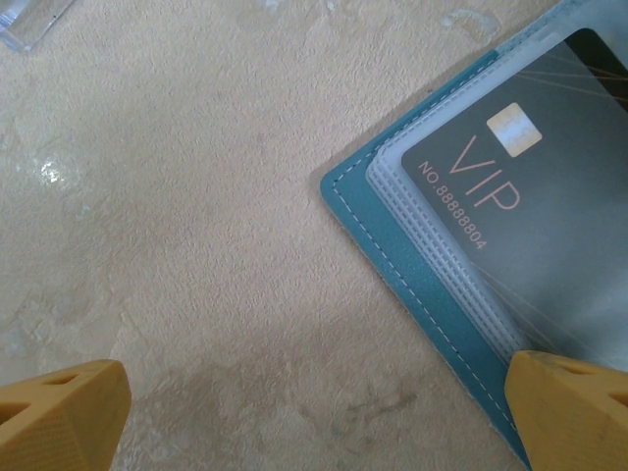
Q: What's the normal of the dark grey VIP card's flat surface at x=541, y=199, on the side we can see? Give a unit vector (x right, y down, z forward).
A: x=-0.15, y=-0.04, z=-0.99
